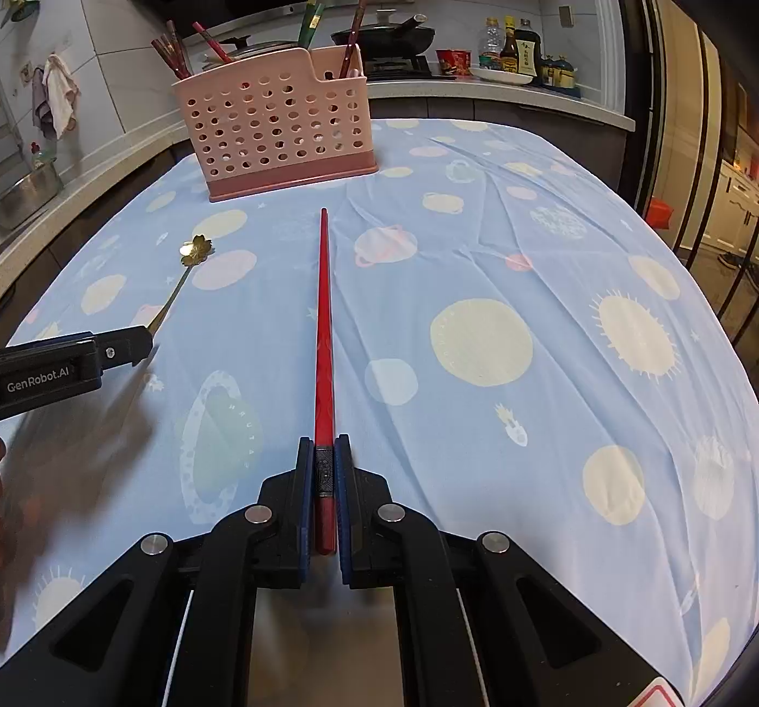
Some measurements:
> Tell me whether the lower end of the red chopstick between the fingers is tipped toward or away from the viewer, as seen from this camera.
toward the viewer
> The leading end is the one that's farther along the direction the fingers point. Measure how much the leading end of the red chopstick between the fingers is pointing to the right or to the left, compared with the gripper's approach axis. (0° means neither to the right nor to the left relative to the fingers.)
to the left by 1°
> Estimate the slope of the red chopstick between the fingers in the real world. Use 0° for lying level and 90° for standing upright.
2°
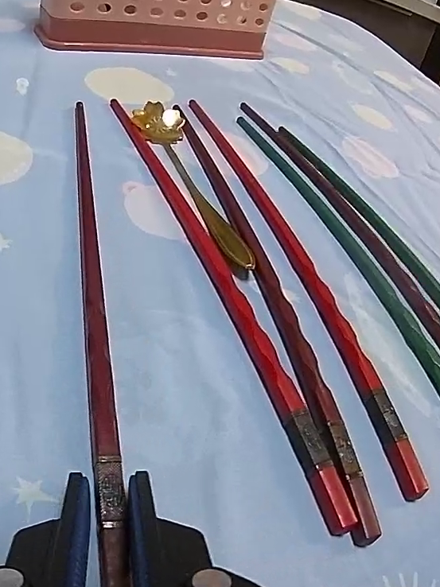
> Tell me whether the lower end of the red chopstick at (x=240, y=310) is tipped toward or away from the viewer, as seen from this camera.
toward the viewer
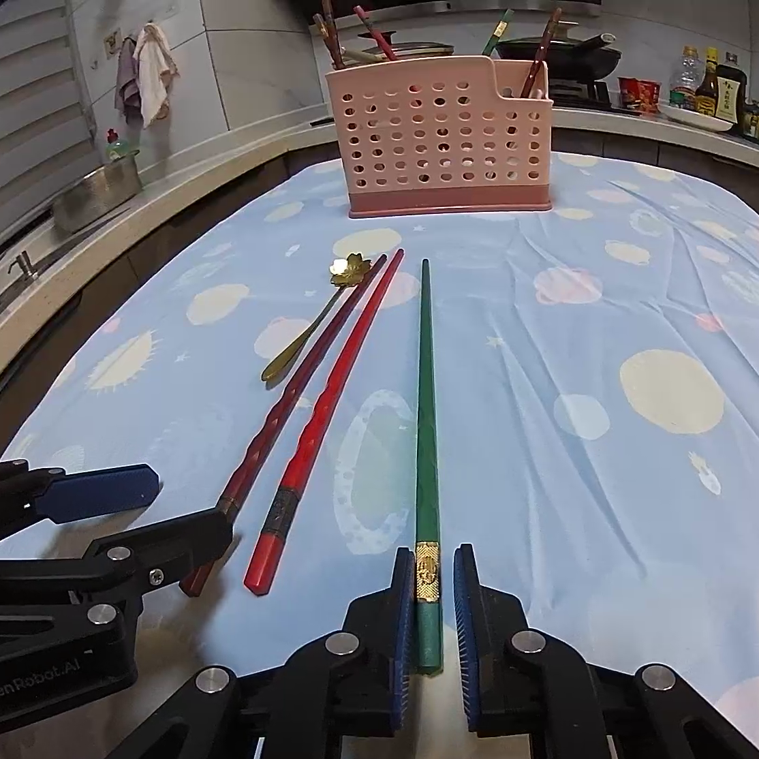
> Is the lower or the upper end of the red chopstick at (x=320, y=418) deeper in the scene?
the upper end
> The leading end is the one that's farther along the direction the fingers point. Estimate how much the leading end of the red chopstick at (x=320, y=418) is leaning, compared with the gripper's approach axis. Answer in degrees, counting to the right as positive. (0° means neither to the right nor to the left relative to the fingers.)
10
